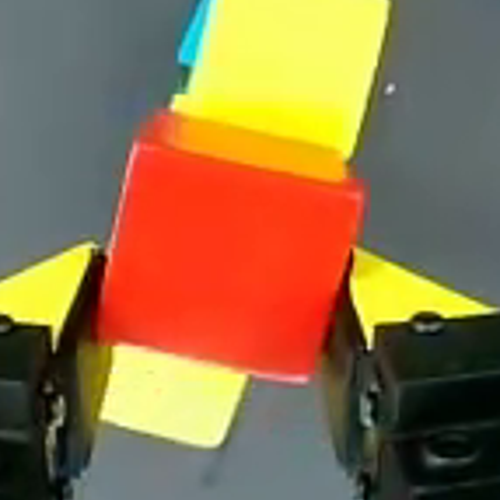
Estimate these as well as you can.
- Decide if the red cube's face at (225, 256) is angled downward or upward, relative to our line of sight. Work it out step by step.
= Normal (right, down, forward): (0.03, 0.30, -0.95)
Result: Down
